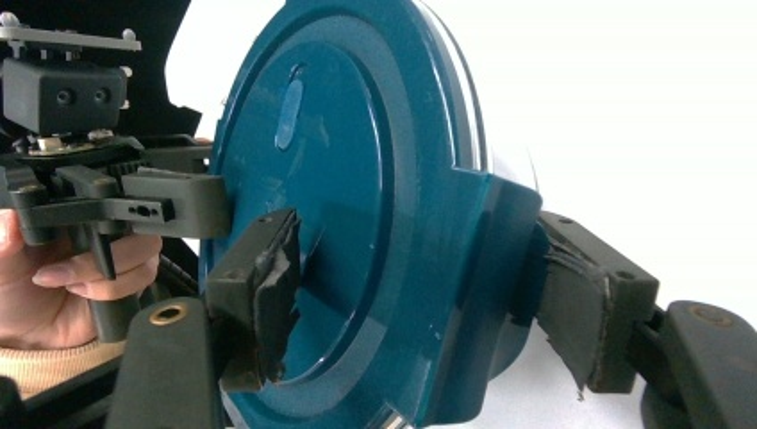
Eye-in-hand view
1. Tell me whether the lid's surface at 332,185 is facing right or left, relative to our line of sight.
left
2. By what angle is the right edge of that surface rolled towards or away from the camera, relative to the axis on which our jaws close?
towards the camera by 47 degrees
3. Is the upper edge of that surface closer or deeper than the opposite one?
deeper
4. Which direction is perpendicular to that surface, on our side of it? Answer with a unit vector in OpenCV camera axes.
(-0.73, -0.08, -0.68)
